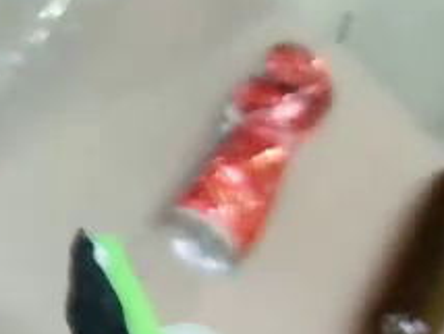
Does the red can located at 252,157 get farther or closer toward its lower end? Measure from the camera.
Closer.

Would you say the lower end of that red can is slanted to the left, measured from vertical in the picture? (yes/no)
Yes.

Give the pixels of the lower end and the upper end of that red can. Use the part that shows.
193,264 and 305,48

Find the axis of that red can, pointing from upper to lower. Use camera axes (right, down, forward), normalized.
(-0.44, 0.77, -0.46)

